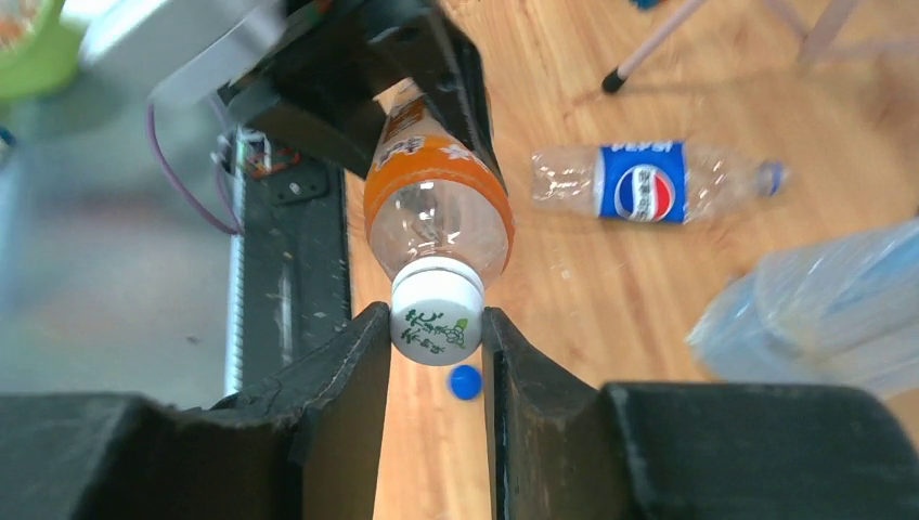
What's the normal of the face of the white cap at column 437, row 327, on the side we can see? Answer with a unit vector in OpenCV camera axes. x=0.03, y=0.46, z=-0.89
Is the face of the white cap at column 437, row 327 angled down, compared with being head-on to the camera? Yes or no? yes
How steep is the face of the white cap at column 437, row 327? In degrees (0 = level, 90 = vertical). 51°
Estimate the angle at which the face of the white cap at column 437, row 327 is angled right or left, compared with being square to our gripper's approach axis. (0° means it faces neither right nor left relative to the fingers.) 2° right
